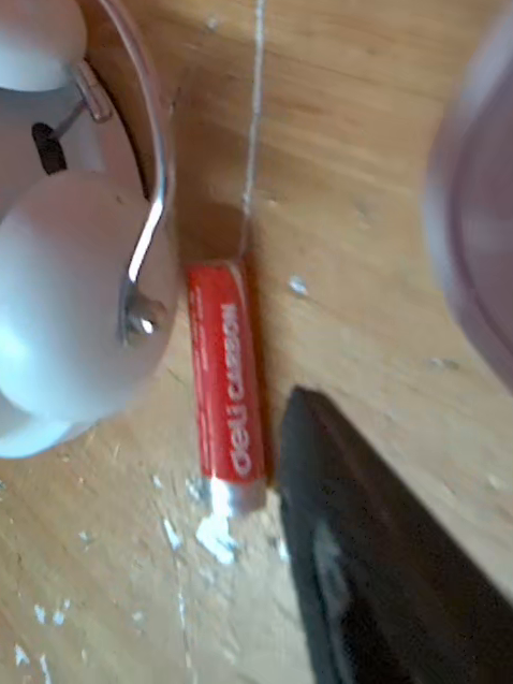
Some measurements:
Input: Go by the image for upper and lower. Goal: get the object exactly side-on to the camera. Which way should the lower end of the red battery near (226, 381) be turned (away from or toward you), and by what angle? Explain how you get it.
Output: Ends: lower (235, 516); upper (218, 262)
Axis, upper to lower (right, down, forward): [0.03, 0.97, 0.23]
Result: Turn it 16 degrees toward me.
